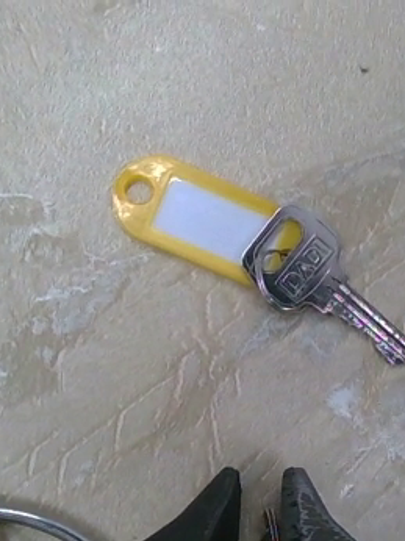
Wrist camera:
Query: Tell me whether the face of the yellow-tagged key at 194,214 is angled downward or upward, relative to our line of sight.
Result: upward
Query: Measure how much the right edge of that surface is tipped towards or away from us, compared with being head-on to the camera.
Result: away from us by 3°
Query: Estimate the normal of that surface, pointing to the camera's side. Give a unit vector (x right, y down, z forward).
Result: (0.06, -0.20, -0.98)
